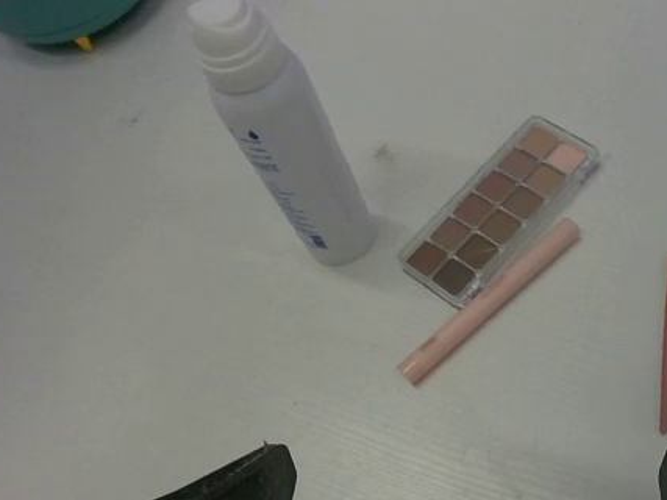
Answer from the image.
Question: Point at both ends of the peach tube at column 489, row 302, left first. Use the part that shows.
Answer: column 404, row 378 and column 575, row 224

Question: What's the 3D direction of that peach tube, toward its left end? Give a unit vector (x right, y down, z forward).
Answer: [-0.76, 0.64, -0.13]

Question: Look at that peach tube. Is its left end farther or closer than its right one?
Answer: Closer.

